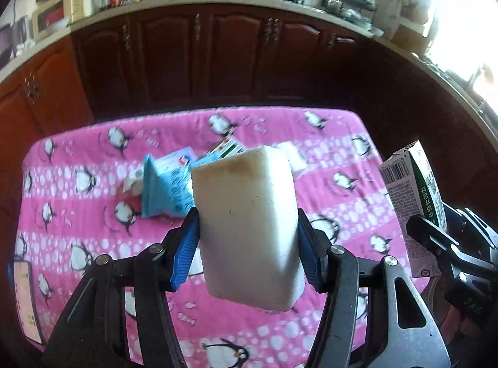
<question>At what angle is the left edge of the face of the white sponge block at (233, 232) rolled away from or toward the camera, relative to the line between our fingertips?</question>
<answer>Away from the camera by 31 deg.</answer>
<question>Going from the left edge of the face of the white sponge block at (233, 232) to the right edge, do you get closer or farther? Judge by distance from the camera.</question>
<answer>Closer.</answer>
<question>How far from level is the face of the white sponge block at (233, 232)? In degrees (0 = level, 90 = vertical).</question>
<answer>52 deg.</answer>
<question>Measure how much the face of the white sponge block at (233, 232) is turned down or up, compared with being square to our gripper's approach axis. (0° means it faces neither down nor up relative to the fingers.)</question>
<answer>Up by 17 deg.</answer>
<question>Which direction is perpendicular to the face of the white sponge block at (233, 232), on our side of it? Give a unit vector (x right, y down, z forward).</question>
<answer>[-0.50, 0.05, -0.86]</answer>
